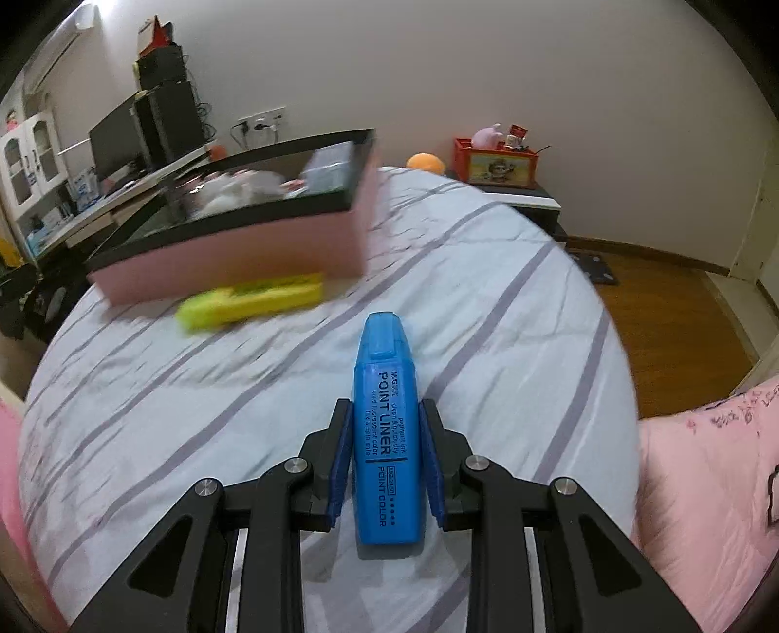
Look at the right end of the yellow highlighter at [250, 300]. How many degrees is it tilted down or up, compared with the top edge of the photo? 13° up
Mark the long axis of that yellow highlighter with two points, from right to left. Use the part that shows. [324, 285] and [177, 318]
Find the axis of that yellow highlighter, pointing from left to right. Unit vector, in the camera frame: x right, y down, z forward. x=0.98, y=-0.17, z=0.09
